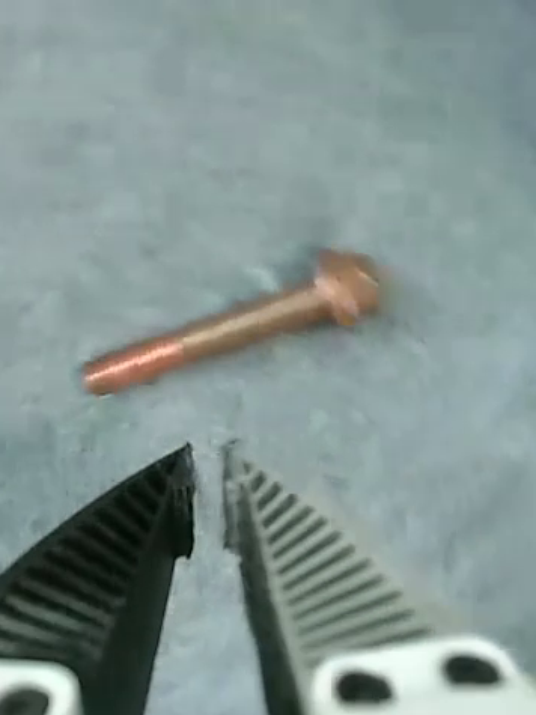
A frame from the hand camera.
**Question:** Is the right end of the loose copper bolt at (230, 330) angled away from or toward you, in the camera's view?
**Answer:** toward me

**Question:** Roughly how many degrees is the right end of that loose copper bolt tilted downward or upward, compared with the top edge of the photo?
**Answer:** upward by 19 degrees

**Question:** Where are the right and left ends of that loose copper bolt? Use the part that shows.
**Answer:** (380, 277) and (81, 383)

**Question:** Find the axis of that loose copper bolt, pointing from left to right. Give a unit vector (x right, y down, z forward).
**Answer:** (0.93, -0.31, -0.22)

